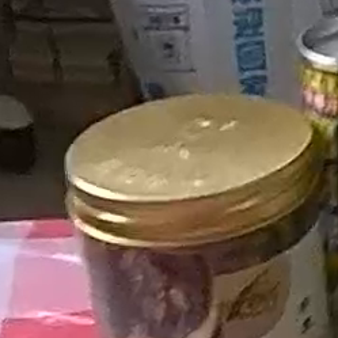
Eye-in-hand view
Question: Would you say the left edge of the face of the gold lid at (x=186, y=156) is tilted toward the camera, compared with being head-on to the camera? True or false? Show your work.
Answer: Normal (right, down, forward): (-0.12, -0.89, -0.44)
Result: False.

